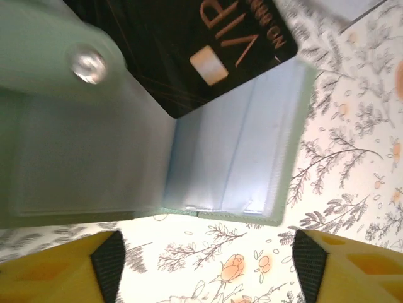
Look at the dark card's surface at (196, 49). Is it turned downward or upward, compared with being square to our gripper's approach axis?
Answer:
Down
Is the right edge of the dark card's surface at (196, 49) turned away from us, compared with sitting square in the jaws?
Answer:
No
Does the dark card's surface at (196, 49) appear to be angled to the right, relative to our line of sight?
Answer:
No
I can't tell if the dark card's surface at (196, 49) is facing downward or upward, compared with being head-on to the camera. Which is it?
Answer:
Down
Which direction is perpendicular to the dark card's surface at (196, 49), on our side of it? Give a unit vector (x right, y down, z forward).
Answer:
[-0.27, 0.68, -0.68]
